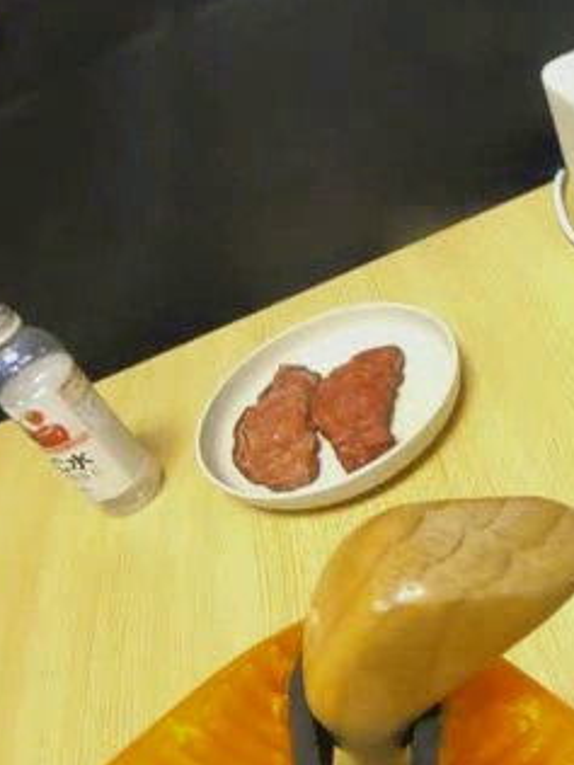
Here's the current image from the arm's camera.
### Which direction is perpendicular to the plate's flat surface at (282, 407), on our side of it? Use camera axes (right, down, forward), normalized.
[-0.47, -0.68, -0.57]

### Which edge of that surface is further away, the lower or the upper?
Upper

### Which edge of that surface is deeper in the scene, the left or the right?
Left

